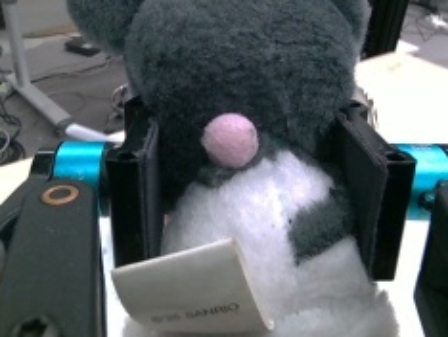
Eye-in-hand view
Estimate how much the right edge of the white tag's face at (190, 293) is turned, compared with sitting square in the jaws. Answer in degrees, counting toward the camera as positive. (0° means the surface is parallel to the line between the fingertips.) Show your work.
Normal (right, down, forward): (0.01, 0.36, -0.93)
Line between the fingertips: (1.00, 0.00, 0.05)
Result: 3
